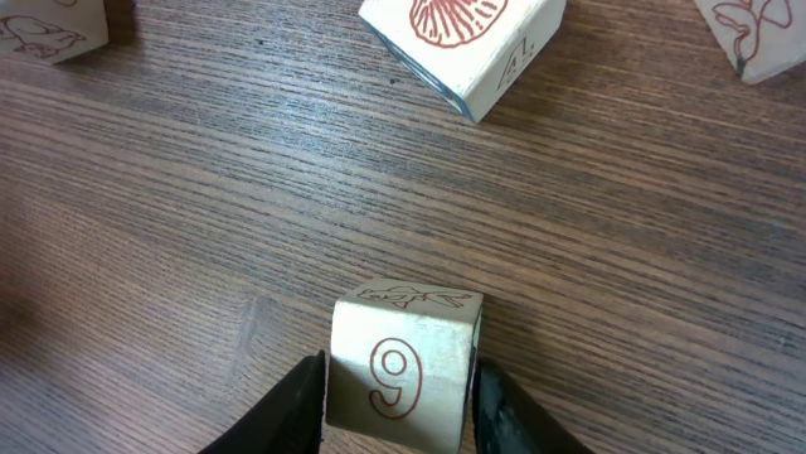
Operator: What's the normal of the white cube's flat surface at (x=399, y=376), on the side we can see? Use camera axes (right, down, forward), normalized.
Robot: x=-0.21, y=0.01, z=-0.98
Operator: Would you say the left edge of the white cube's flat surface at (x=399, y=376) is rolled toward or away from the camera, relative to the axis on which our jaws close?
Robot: away
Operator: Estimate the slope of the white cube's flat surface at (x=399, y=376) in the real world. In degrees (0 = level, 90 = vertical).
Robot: 4°
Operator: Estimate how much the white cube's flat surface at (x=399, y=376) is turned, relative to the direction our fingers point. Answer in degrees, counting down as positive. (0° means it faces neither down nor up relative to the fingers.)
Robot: -24
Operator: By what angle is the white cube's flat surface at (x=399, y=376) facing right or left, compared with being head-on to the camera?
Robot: left by 14°
